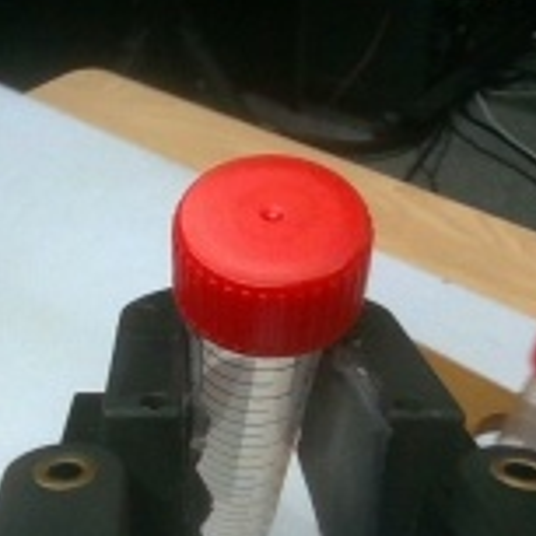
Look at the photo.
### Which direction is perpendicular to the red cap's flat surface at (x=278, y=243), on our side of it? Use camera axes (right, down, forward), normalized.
[0.10, -0.67, -0.73]

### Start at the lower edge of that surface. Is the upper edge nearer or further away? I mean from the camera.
further away

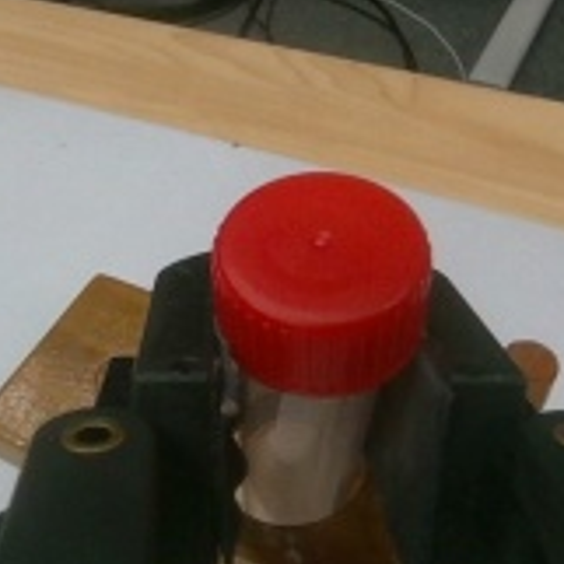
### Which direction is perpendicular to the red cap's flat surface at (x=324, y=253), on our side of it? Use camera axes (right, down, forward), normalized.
[-0.03, -0.63, -0.77]

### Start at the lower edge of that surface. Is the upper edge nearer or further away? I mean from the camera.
further away

